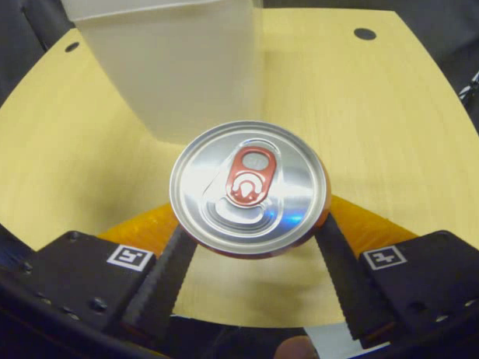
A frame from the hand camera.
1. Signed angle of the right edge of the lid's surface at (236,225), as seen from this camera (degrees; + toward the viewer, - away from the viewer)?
7
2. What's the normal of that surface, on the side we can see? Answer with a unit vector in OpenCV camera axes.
[-0.10, -0.09, -0.99]
